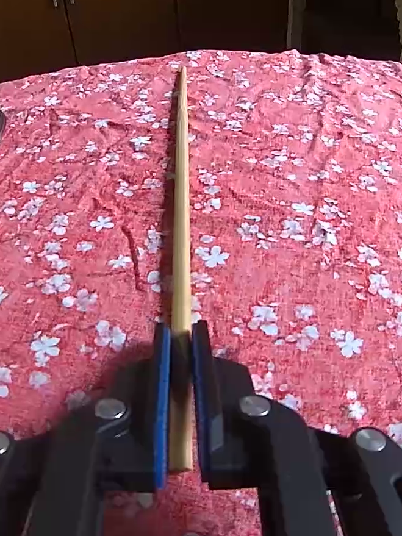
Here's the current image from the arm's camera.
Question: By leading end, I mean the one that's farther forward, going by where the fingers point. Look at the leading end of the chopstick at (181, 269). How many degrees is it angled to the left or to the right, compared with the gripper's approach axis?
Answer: 0 degrees

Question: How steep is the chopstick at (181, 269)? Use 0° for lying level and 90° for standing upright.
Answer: 0 degrees

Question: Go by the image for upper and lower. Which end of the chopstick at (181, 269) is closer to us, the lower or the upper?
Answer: lower

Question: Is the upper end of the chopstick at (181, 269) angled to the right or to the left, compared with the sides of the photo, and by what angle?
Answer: 0 degrees

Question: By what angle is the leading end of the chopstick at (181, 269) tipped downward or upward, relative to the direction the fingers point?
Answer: up by 36 degrees

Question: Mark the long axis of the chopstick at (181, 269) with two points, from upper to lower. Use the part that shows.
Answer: (182, 66) and (181, 471)

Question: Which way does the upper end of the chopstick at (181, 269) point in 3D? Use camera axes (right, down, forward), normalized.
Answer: (-0.03, -0.81, 0.59)

